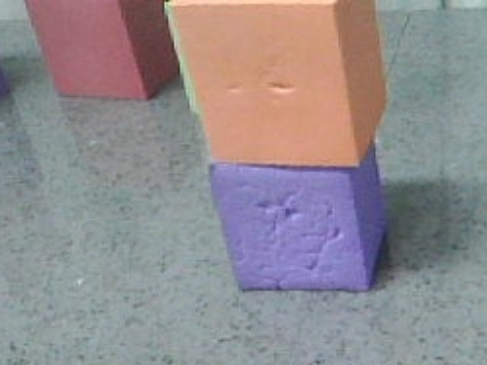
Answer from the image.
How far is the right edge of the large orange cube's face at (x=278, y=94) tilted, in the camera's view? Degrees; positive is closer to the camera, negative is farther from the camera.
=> 16
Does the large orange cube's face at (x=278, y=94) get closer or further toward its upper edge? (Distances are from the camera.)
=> Closer.
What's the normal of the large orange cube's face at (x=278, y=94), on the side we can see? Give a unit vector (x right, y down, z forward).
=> [-0.28, 0.50, -0.82]
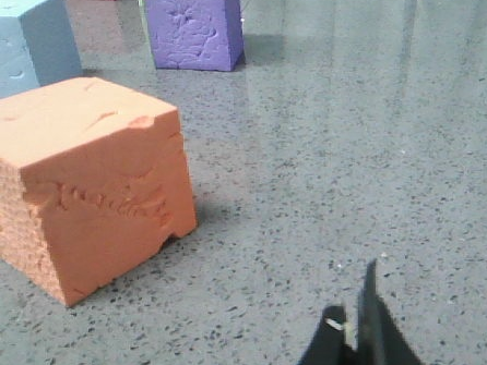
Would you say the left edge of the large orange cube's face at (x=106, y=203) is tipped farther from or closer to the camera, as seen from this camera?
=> Closer.
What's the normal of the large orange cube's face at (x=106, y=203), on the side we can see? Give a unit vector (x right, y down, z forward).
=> [0.71, 0.30, -0.64]
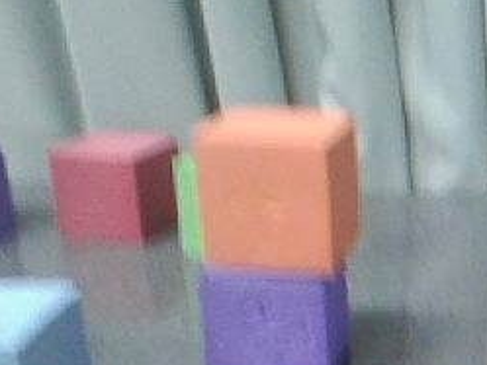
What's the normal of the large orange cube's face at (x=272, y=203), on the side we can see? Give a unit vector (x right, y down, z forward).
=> [-0.30, 0.27, -0.91]
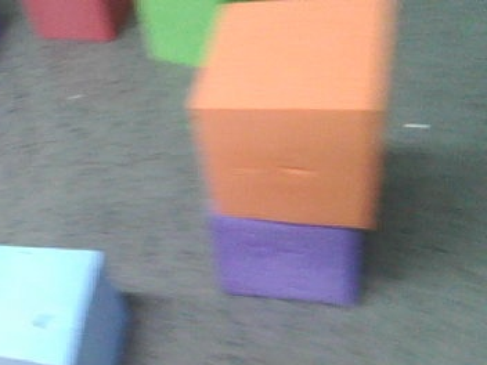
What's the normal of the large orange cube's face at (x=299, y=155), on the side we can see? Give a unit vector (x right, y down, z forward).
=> [-0.17, 0.74, -0.65]
